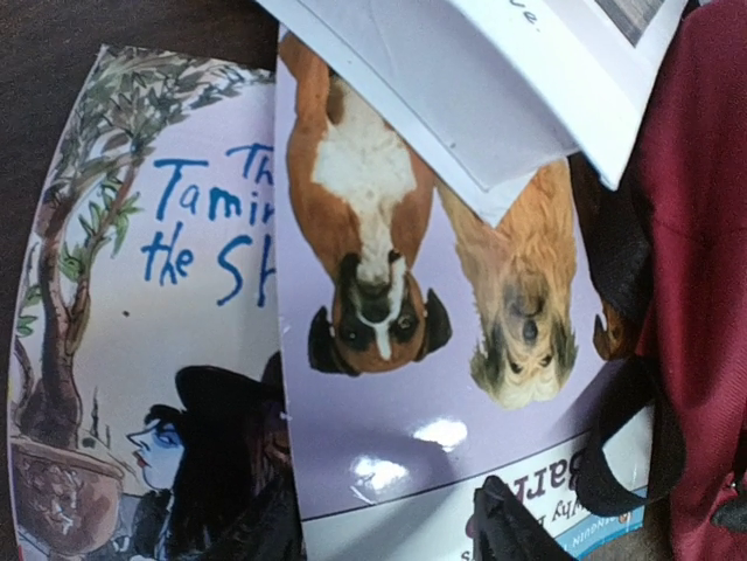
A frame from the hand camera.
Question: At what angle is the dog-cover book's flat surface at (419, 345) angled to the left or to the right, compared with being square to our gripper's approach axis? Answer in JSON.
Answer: {"direction": "right", "degrees": 23}

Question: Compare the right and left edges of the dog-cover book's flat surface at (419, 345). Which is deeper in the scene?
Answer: right

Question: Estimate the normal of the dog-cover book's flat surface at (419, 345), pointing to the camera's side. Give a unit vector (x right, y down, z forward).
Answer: x=0.32, y=-0.08, z=-0.95

